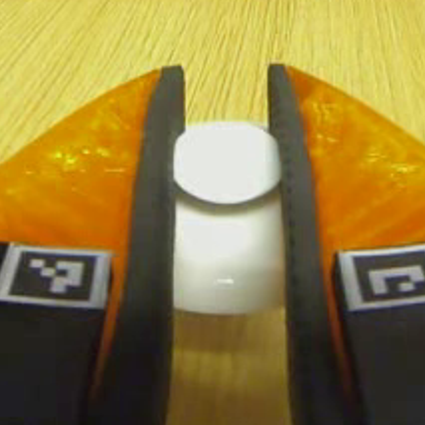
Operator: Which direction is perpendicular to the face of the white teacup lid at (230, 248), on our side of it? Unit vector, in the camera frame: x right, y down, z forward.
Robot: [-0.01, -0.61, -0.79]
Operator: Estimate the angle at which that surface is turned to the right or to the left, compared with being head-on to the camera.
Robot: 0°
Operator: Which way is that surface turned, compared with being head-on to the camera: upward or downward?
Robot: up
